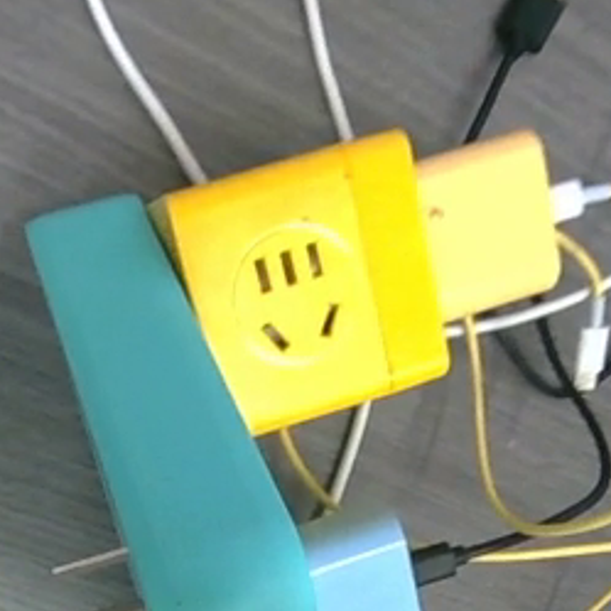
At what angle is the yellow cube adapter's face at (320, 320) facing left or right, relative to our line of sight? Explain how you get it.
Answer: Normal (right, down, forward): (0.30, 0.02, -0.95)
Result: right by 18 degrees
